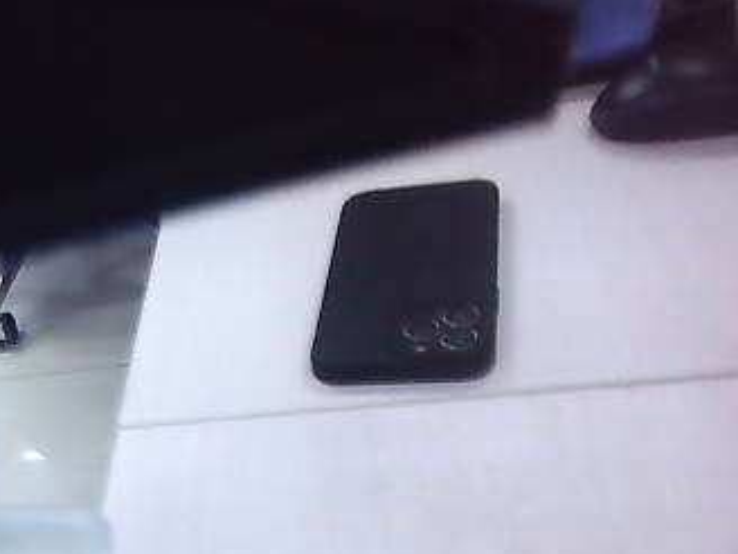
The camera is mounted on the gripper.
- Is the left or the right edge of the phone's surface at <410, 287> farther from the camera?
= left
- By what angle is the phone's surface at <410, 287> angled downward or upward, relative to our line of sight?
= 56 degrees up
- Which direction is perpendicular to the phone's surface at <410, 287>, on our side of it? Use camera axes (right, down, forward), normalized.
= [-0.11, -0.83, -0.55]
